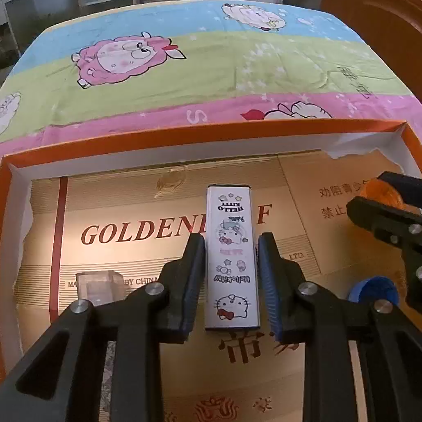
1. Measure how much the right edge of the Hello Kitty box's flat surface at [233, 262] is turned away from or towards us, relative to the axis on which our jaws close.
away from us by 6°
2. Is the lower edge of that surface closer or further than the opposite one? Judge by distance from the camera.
closer
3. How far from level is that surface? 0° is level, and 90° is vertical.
4°
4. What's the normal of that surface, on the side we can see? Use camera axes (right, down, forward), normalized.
x=0.05, y=-0.49, z=-0.87
